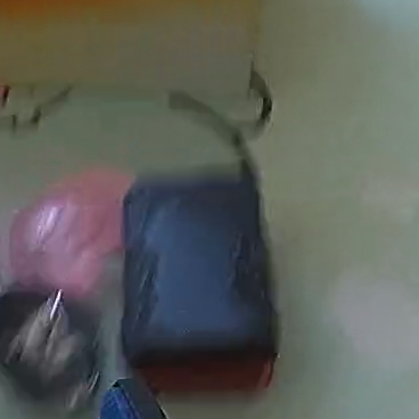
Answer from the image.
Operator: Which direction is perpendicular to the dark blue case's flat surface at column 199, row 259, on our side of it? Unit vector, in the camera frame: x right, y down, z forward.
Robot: (-0.05, -0.64, -0.76)
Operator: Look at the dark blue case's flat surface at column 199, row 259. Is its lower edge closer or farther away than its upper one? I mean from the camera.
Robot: Closer.
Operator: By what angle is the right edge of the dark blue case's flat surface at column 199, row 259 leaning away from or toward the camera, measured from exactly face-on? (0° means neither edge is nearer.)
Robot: Toward the camera by 4°.
